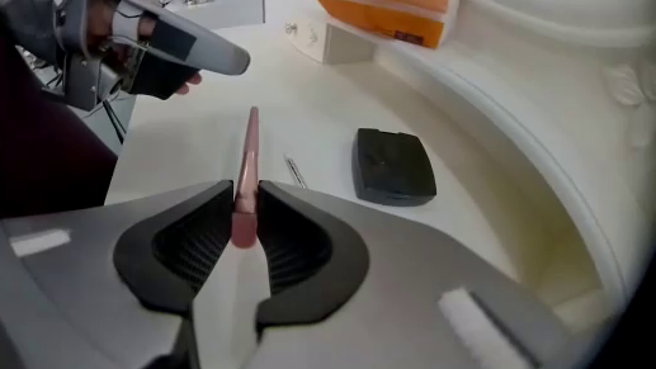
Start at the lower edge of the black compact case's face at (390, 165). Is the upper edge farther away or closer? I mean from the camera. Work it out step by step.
Normal (right, down, forward): (0.21, -0.47, -0.86)
Result: Farther away
